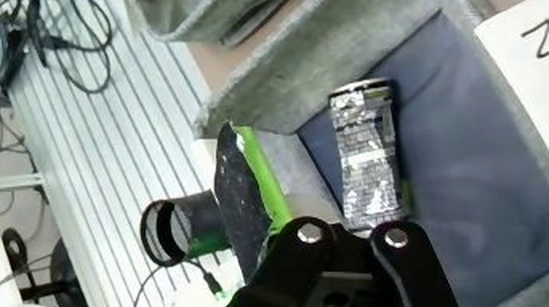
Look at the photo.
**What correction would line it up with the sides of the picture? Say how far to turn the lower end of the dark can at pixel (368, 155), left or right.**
Turn it 8° left.

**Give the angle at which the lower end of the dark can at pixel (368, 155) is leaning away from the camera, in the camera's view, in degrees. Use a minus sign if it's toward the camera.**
6

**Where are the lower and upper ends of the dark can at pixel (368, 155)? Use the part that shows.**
(376, 230) and (356, 81)

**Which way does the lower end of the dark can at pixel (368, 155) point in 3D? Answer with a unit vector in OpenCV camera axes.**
(0.16, 0.99, 0.06)

